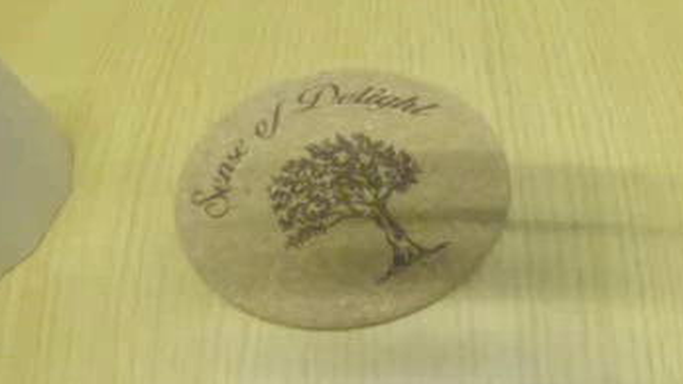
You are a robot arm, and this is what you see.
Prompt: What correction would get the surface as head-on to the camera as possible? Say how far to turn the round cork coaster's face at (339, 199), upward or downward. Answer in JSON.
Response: {"turn": "down", "degrees": 31}

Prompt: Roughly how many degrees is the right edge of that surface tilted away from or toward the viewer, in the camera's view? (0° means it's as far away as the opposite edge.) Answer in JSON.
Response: {"direction": "toward", "degrees": 5}

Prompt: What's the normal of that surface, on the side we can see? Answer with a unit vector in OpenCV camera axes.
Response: [-0.07, -0.53, -0.84]

